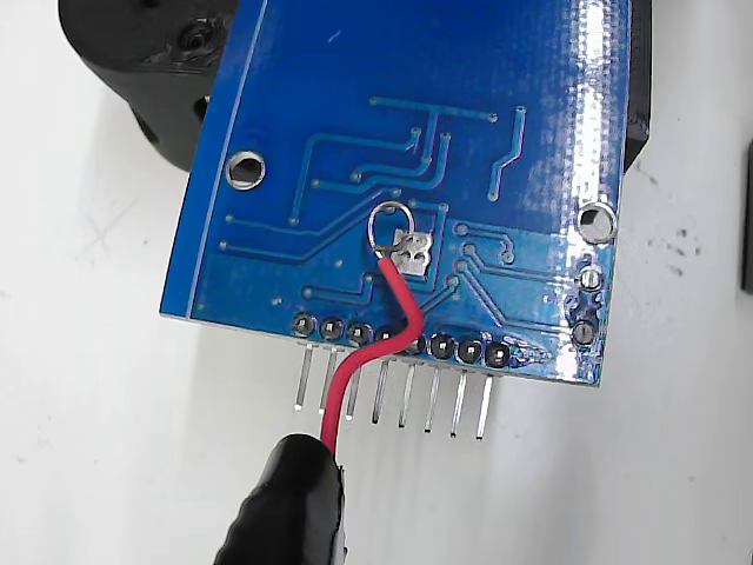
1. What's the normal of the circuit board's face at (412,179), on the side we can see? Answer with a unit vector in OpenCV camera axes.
x=-0.06, y=-0.22, z=-0.97
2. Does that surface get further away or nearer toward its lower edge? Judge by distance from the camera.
nearer
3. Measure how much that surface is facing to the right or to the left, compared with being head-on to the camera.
to the left by 1 deg
